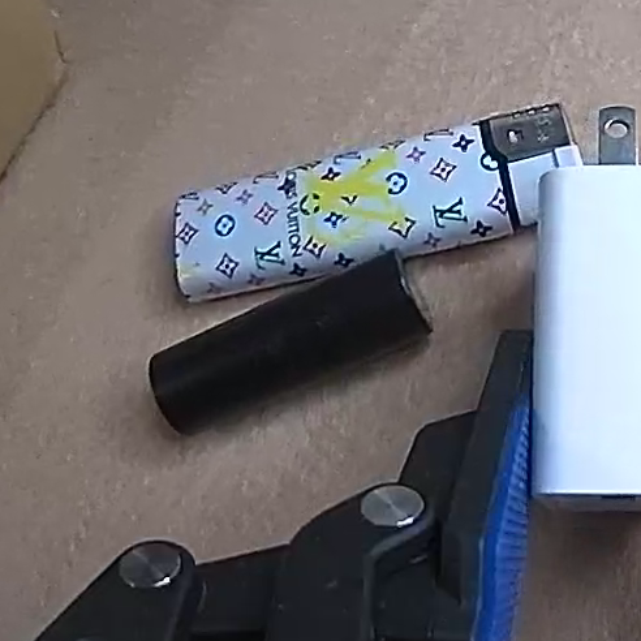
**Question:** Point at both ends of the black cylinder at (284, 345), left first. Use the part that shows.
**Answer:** (154, 399) and (415, 289)

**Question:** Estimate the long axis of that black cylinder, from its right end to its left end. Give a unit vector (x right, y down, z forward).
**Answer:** x=-0.90, y=0.39, z=0.22

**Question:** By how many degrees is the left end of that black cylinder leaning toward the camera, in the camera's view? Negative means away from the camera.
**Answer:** -16

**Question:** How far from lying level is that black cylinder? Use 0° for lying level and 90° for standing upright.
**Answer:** 1°

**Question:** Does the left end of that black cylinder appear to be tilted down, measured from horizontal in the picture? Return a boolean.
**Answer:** True

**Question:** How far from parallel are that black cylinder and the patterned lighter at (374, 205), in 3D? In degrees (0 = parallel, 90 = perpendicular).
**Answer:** 11°

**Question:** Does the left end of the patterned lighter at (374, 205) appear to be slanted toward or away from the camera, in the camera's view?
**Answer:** Away

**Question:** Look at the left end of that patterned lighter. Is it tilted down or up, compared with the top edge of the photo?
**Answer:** Down

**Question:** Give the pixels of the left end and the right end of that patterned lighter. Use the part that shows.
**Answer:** (170, 258) and (578, 152)

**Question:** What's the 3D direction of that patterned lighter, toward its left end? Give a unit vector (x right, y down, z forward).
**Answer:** x=-0.92, y=0.23, z=0.31

